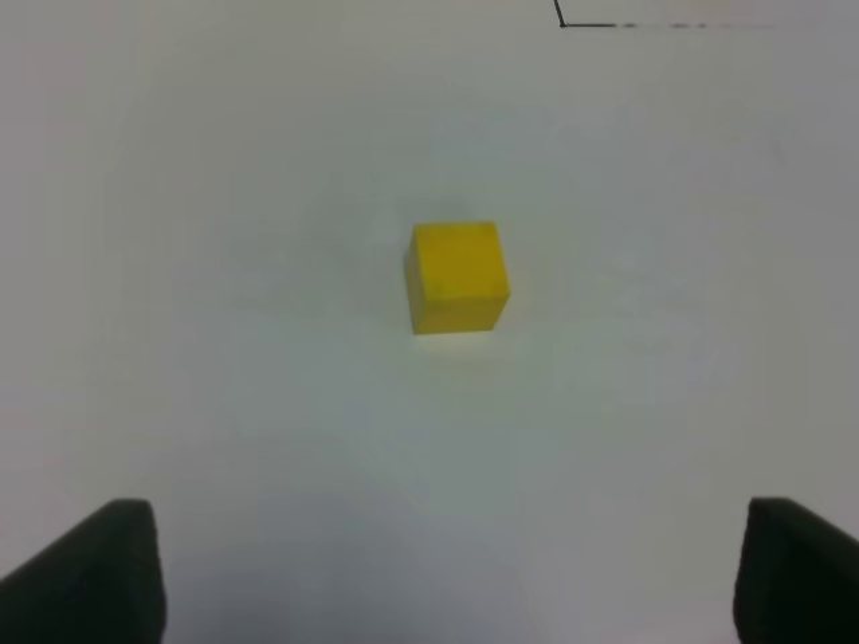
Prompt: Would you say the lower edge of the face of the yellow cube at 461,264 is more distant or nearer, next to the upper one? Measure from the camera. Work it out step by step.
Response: Normal (right, down, forward): x=0.12, y=-0.44, z=-0.89
Result: Nearer

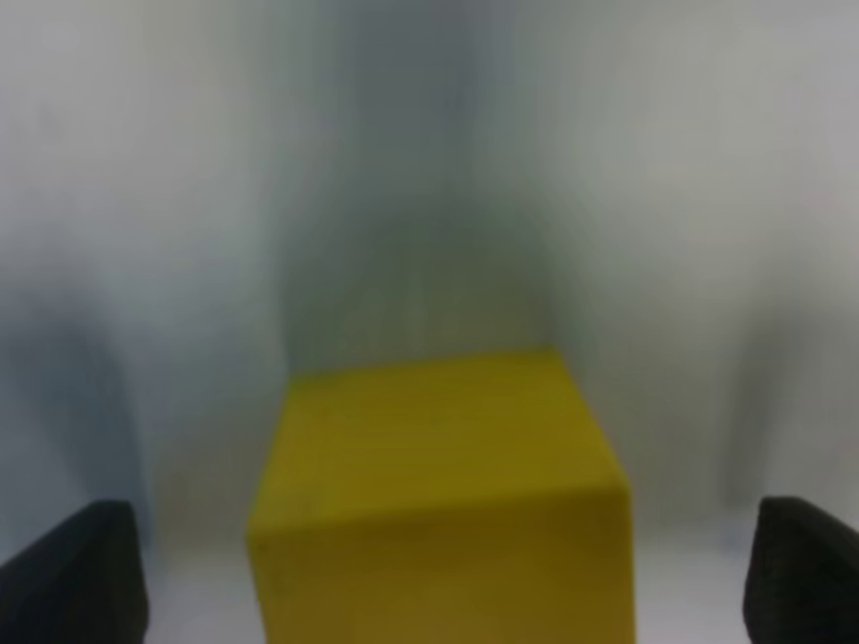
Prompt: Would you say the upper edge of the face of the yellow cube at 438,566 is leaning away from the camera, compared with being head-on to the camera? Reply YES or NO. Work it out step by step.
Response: Normal (right, down, forward): x=0.06, y=0.26, z=-0.96
Result: NO

